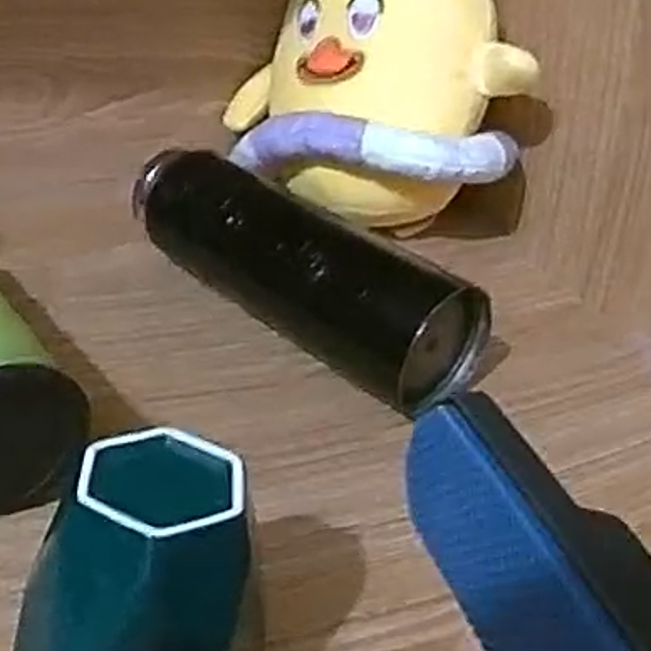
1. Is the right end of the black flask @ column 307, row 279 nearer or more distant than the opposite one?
Nearer
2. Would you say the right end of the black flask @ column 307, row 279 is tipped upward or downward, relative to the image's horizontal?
Down
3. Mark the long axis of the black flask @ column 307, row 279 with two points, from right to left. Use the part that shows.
column 474, row 382 and column 138, row 175
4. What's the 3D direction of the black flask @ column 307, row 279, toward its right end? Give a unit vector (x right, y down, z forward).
x=0.69, y=0.45, z=-0.56
